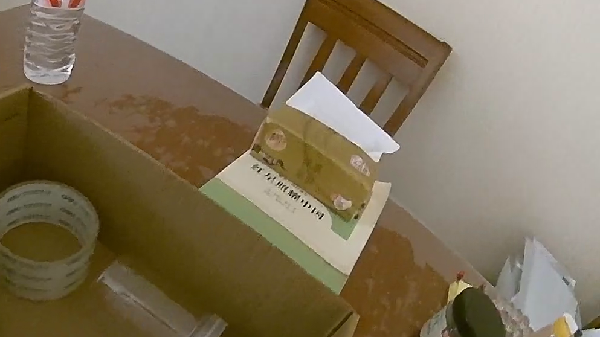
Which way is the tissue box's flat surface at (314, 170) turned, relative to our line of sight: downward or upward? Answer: Down.
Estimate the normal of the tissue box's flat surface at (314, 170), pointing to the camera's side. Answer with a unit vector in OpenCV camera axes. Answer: x=-0.27, y=0.36, z=-0.89
